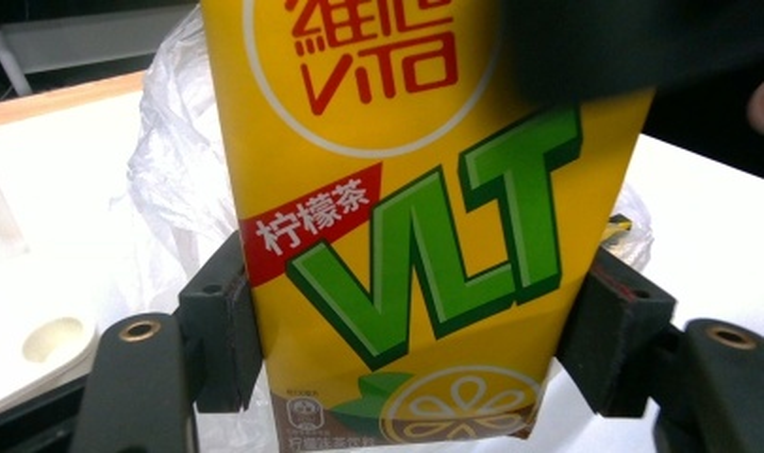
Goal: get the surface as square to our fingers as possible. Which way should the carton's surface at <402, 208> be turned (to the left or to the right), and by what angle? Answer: turn it to the left by 1 degree
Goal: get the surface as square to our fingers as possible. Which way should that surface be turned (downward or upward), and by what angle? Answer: turn it upward by 9 degrees
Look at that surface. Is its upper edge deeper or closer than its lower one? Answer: closer
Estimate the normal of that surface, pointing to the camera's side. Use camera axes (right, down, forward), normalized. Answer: x=0.06, y=0.45, z=-0.89
